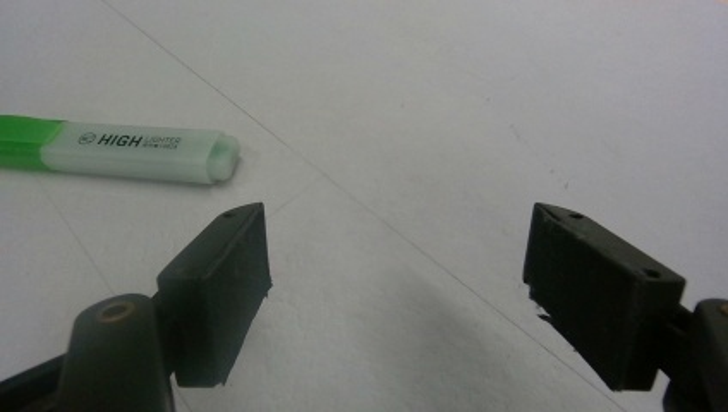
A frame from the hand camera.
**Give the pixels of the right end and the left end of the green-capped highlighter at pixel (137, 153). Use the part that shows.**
(238, 161) and (0, 142)

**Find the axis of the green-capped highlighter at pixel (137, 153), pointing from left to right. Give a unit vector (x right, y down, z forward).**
[0.99, 0.08, -0.07]

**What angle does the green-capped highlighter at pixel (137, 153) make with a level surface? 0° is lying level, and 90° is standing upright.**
1 degree.

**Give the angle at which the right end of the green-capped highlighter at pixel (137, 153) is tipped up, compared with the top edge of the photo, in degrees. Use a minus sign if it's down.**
-4

